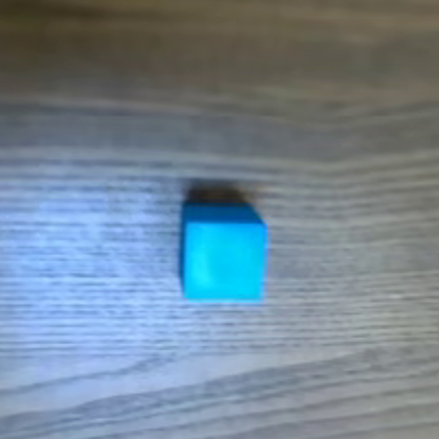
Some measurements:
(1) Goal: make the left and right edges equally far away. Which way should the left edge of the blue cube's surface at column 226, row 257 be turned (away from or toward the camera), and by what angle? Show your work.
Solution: Normal (right, down, forward): (0.10, 0.22, -0.97)
Result: turn it away from the camera by 6°
